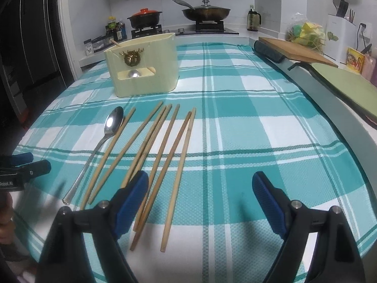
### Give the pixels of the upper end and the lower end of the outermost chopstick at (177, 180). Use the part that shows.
(195, 107) and (162, 252)

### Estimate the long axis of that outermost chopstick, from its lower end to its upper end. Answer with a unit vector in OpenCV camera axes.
x=0.16, y=-0.71, z=0.68

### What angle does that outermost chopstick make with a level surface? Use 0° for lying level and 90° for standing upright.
1 degree

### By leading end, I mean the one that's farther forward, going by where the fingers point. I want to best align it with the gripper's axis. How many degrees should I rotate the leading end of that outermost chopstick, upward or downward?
turn it downward by 26 degrees

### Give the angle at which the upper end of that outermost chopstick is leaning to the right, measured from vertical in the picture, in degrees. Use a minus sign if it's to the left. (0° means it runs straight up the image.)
13

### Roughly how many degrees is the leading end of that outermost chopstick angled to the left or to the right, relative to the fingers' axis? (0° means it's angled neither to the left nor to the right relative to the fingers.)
to the right by 7 degrees

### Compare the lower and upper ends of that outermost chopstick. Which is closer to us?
the lower end

